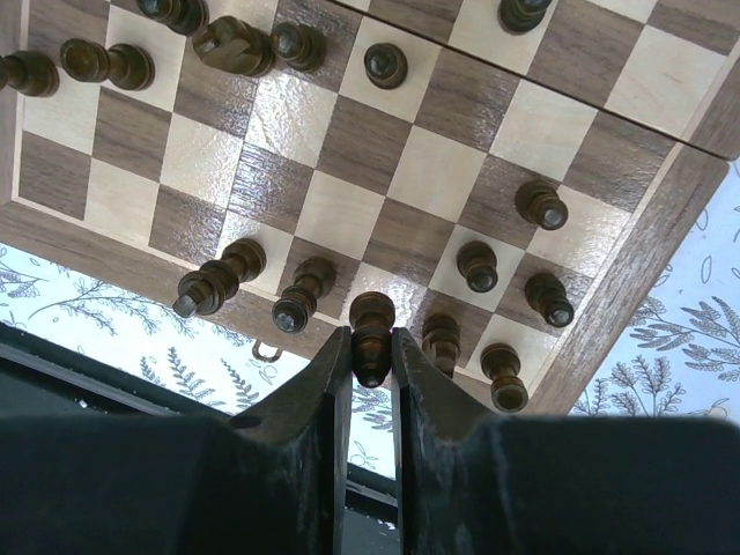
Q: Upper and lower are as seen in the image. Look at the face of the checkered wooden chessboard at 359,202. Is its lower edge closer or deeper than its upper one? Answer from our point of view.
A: deeper
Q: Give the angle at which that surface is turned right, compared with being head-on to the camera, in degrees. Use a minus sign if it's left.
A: -8
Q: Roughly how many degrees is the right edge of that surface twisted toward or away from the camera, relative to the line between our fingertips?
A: 6° toward the camera
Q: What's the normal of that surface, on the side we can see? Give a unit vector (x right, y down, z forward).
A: [-0.12, 0.34, -0.93]
